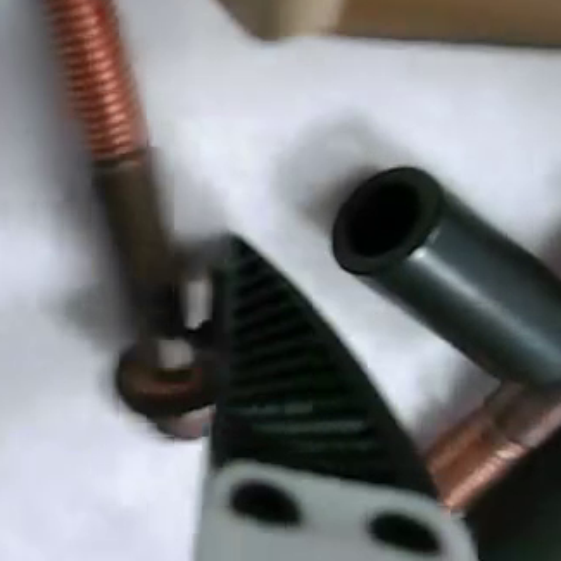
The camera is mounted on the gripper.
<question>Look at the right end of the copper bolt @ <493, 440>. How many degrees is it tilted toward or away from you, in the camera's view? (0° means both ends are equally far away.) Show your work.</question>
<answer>Ends: right <555, 388>; left <432, 491>
Axis, left to right (right, down, forward): [0.58, -0.70, -0.42]
Result: 23° toward</answer>
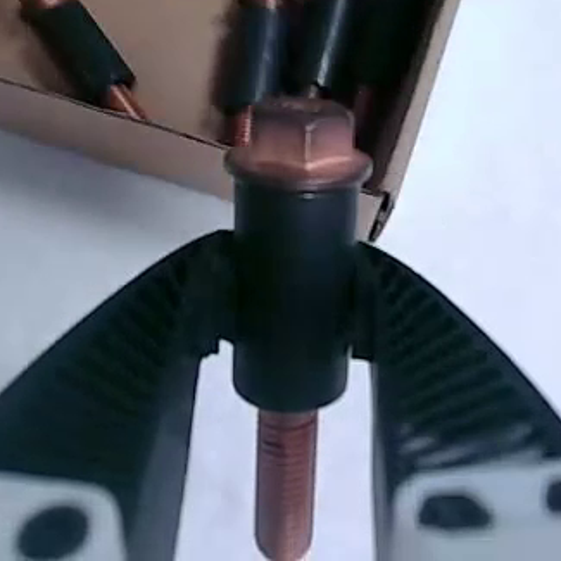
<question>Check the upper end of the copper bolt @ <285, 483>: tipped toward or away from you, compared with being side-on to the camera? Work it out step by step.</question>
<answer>Ends: upper <284, 411>; lower <285, 560>
Axis, lower to upper (right, down, forward): [-0.01, -0.87, -0.49]
Result: Toward</answer>
